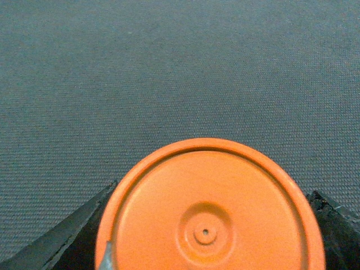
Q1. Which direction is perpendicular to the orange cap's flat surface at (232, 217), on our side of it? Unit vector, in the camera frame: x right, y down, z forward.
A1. [0.02, -0.39, -0.92]

